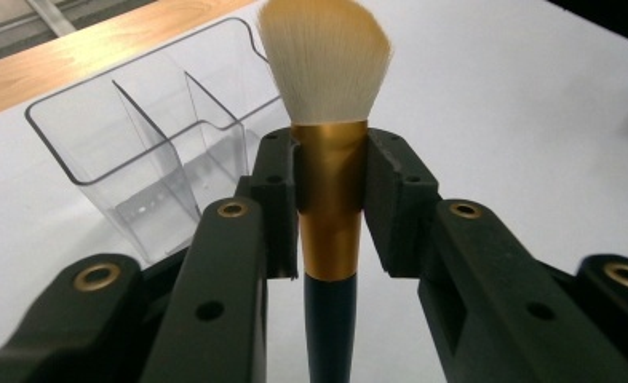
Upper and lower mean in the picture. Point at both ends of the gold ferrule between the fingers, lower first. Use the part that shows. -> (329, 280) and (333, 121)
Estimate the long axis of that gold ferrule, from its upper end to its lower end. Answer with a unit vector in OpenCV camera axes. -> (-0.02, 0.99, 0.16)
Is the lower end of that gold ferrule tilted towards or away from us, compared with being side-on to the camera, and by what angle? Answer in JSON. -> {"direction": "away", "degrees": 11}
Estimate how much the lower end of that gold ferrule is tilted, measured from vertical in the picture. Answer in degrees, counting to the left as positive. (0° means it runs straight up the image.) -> 2
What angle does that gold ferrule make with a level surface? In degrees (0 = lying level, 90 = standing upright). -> 41°
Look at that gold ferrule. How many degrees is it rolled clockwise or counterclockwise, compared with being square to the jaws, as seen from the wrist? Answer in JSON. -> {"direction": "CW", "degrees": 1}
